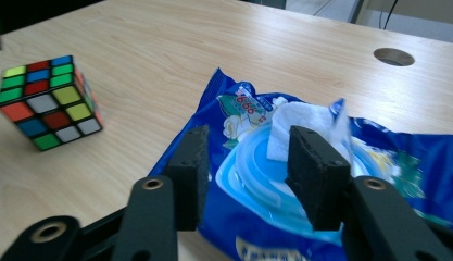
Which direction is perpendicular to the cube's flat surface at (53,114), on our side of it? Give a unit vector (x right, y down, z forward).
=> x=0.48, y=0.63, z=-0.61
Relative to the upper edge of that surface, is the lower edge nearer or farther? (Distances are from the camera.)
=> Farther
